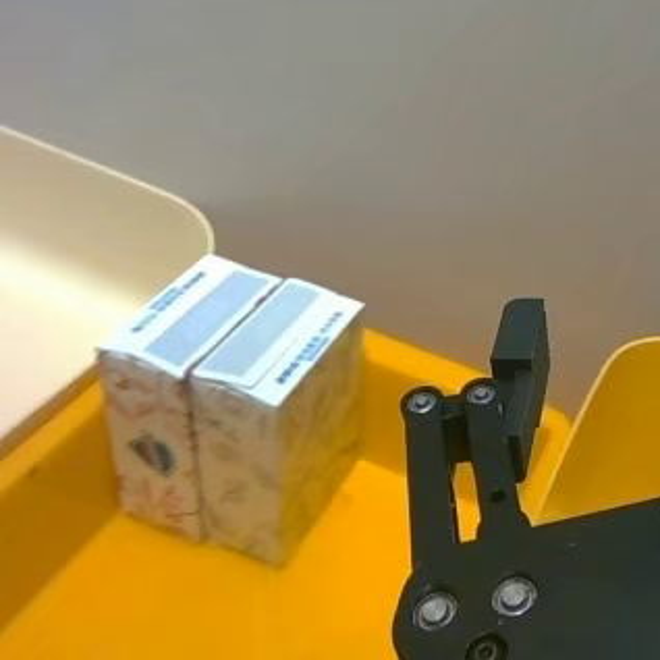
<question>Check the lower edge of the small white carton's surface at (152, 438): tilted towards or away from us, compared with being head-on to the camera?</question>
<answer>Away.</answer>
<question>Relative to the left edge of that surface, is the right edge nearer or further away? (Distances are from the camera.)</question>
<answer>Nearer.</answer>
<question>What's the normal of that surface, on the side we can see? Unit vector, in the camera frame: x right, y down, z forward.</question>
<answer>[-0.48, 0.60, -0.64]</answer>
